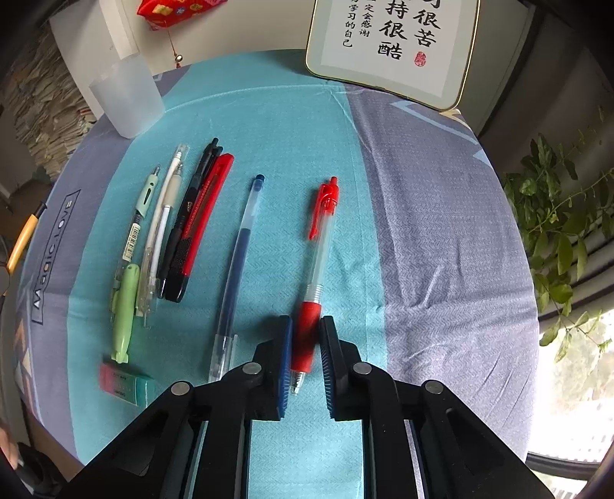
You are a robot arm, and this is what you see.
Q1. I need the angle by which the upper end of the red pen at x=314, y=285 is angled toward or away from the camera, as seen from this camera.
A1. Away from the camera by 22 degrees

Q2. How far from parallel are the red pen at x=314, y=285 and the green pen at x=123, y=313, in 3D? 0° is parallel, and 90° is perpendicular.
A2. 9 degrees

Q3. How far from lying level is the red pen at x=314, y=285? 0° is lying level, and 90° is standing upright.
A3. 2 degrees

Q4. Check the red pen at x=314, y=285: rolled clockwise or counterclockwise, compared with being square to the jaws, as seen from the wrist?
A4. Clockwise

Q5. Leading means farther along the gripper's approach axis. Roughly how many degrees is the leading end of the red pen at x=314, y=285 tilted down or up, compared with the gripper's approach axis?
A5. Up by 52 degrees

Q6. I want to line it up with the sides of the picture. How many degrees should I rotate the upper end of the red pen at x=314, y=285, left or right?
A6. Turn it left by 9 degrees

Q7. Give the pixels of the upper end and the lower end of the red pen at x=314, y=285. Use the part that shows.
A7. x=331, y=176 and x=295, y=394

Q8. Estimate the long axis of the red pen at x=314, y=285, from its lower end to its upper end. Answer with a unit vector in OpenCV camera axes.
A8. (0.17, -0.88, 0.44)

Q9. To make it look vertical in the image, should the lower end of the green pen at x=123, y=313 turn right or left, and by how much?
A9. Turn it right by 8 degrees

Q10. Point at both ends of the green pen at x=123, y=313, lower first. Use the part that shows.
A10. x=119, y=363 and x=133, y=263

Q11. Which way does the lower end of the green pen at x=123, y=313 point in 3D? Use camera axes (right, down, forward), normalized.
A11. (-0.02, 0.92, -0.40)

